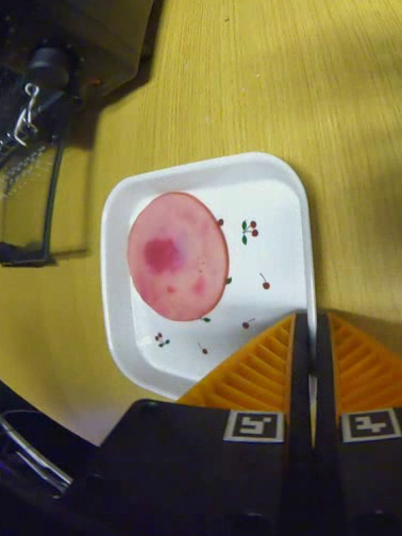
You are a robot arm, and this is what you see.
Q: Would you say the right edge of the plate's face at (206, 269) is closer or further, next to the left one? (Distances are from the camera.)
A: Closer.
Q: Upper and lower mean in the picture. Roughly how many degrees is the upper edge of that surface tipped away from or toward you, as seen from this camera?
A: Toward me by 6°.
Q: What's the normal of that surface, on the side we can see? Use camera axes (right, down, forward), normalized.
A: x=-0.60, y=0.08, z=-0.79
